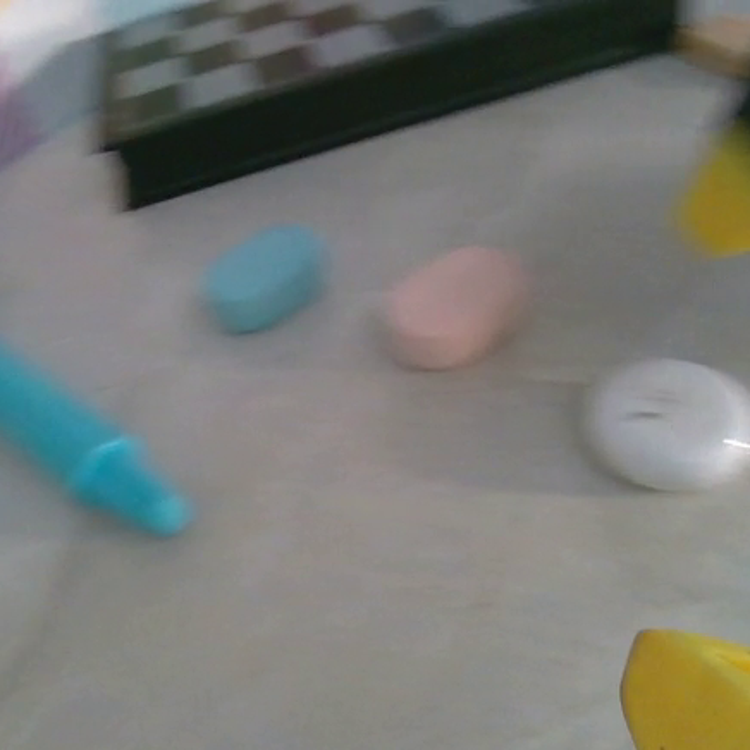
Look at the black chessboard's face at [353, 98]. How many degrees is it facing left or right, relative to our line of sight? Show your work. Normal (right, down, forward): x=0.24, y=0.64, z=-0.73
Result: 13 degrees right.
